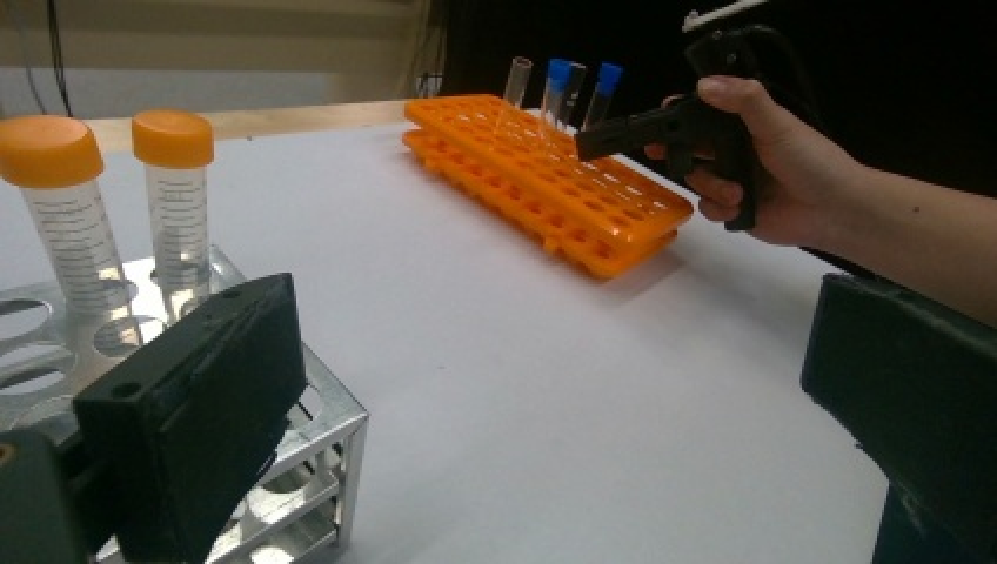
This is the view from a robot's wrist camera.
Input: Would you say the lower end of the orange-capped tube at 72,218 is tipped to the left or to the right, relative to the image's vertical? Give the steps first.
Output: Ends: lower 101,312; upper 39,116
Result: Right
